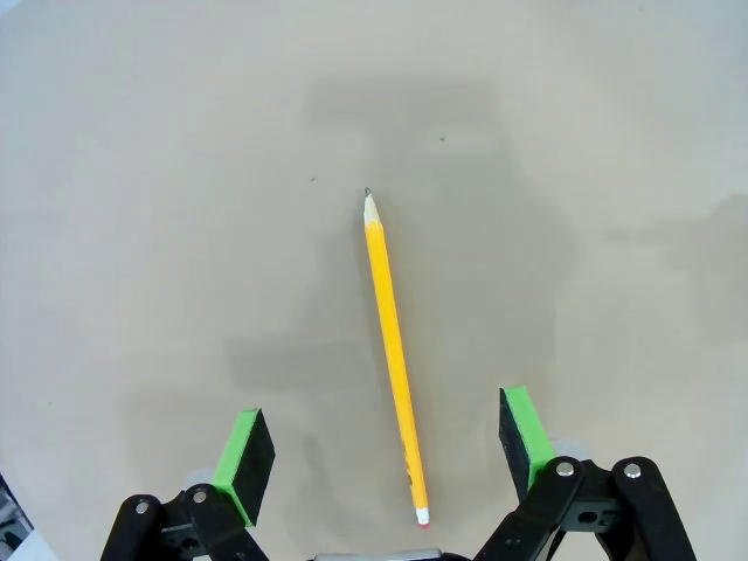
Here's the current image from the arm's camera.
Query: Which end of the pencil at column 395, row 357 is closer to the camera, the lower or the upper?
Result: Upper
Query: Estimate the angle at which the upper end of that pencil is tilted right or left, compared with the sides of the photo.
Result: 10° left
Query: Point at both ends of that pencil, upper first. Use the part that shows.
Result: column 366, row 188 and column 424, row 527
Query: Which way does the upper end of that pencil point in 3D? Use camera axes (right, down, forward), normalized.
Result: [-0.17, -0.96, -0.22]
